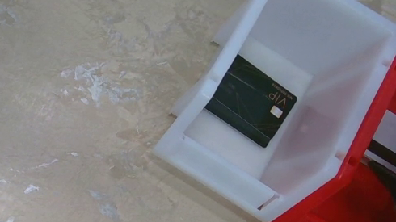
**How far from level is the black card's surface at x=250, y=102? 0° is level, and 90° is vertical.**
3 degrees.

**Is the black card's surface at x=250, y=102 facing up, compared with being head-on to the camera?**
Yep.

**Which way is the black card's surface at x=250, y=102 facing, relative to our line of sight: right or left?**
Right.

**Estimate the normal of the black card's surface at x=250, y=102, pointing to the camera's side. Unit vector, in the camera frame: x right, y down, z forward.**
x=0.44, y=-0.27, z=-0.86

